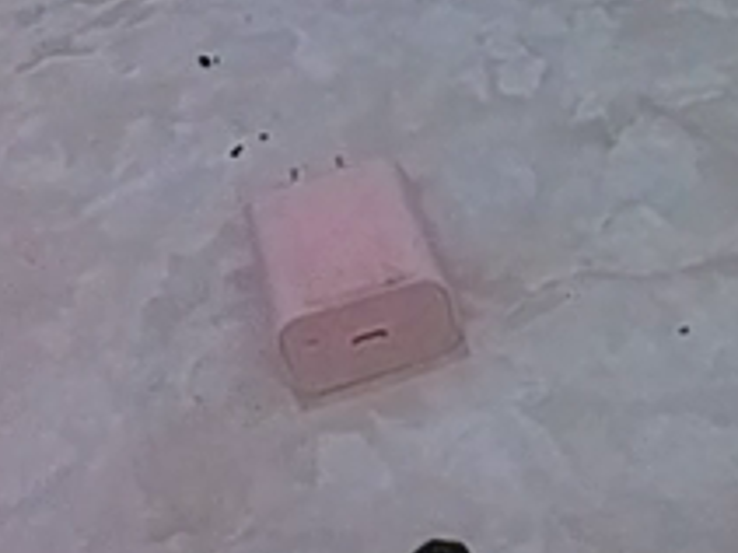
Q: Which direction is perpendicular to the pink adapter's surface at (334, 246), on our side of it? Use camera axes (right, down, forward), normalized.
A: [-0.19, -0.64, -0.74]
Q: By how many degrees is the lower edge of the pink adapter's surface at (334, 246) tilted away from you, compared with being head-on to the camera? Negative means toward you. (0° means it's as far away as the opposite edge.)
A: -43
